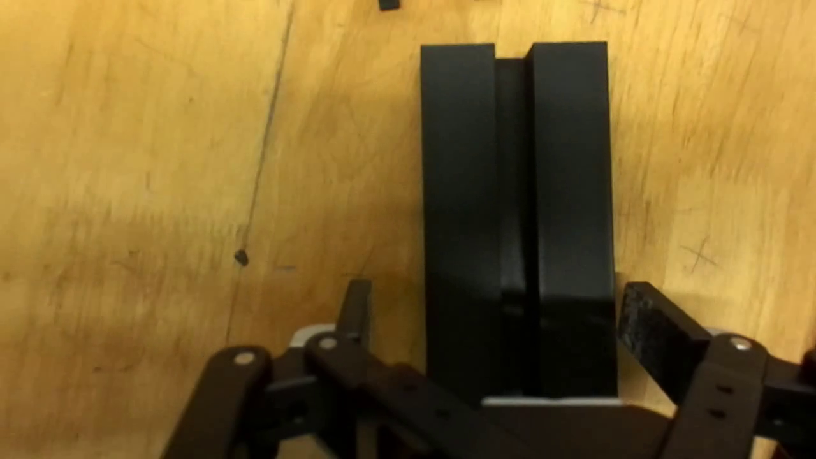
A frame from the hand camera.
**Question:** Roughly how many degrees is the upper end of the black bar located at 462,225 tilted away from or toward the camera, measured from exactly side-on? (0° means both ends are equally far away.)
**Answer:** away by 3°

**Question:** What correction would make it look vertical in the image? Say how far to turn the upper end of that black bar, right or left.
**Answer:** turn it right by 1°

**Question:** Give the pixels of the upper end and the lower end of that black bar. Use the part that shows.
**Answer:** 458,44 and 466,405

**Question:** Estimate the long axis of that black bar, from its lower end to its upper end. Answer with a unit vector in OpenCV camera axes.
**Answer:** (-0.02, -1.00, 0.03)

